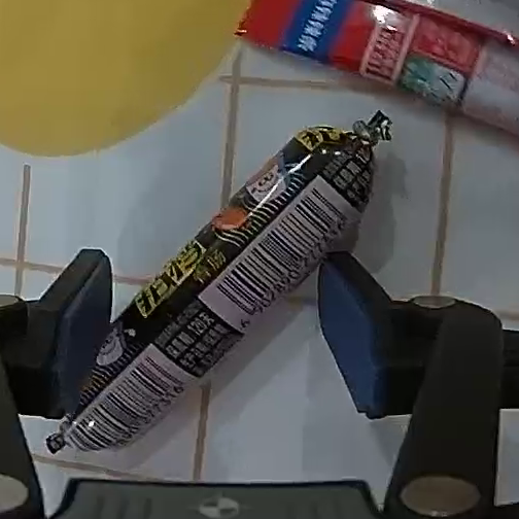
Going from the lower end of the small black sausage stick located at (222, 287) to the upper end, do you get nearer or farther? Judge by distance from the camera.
nearer
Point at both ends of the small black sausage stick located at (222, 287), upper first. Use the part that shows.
(380, 112) and (58, 455)
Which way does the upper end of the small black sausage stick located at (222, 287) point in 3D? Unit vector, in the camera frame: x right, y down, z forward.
[0.67, -0.73, -0.12]
